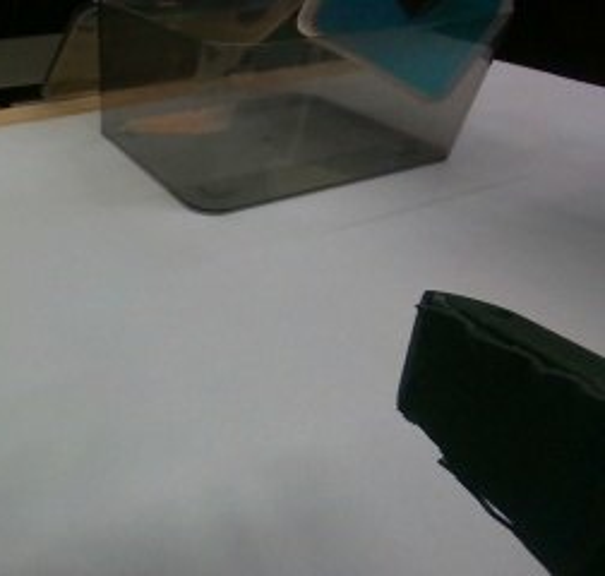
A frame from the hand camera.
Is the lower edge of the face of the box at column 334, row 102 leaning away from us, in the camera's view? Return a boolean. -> True
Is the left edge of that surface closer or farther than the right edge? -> Closer
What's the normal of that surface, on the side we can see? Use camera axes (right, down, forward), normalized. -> x=0.64, y=0.57, z=-0.52
